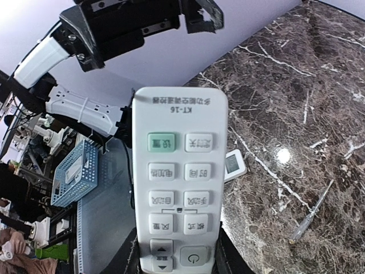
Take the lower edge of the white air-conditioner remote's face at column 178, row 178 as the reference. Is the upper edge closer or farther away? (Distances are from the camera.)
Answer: Closer.
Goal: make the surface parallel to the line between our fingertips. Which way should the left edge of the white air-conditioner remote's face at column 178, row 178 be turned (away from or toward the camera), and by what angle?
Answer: Turn it away from the camera by 1 degree.
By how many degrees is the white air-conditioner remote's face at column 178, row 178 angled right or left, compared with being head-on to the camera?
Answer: Right by 1 degree.
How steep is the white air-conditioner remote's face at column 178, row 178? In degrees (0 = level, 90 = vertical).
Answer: 51 degrees.
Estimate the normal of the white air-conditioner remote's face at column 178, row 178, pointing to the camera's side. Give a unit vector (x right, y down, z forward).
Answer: x=0.04, y=0.08, z=-1.00
